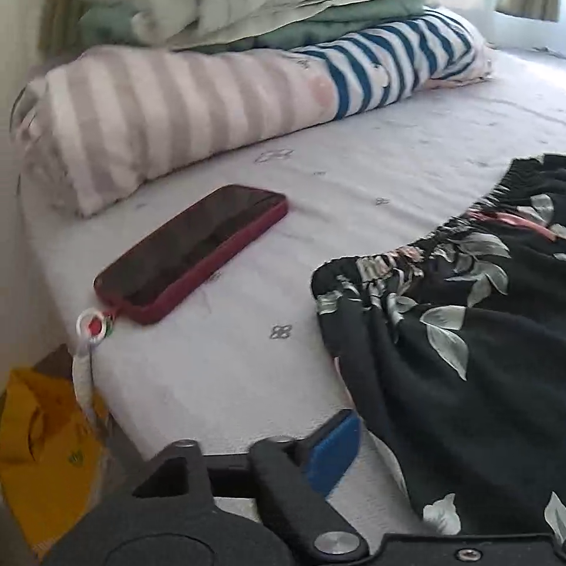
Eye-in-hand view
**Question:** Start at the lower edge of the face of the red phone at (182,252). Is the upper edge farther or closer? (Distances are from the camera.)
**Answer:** Farther.

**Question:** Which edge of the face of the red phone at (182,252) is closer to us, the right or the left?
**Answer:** The right edge.

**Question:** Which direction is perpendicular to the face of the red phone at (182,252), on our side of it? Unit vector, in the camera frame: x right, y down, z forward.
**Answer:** x=-0.13, y=-0.79, z=-0.59

